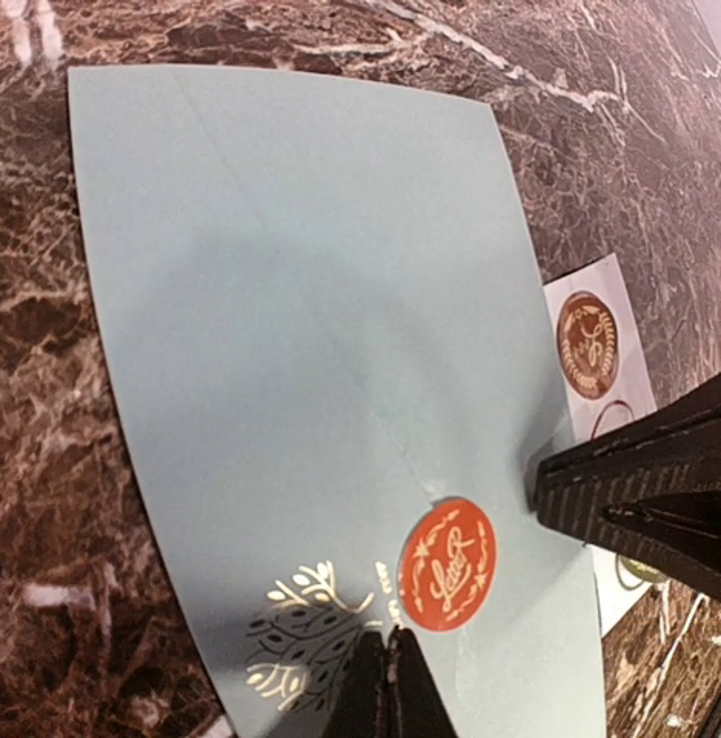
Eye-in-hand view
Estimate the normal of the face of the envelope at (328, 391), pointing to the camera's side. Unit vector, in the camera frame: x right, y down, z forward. [0.56, -0.11, -0.82]
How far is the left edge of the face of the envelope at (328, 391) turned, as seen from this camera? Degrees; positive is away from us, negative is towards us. -31
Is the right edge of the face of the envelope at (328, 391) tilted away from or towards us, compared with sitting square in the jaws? away
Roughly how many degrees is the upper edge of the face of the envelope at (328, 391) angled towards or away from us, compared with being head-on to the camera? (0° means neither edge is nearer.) 5° away
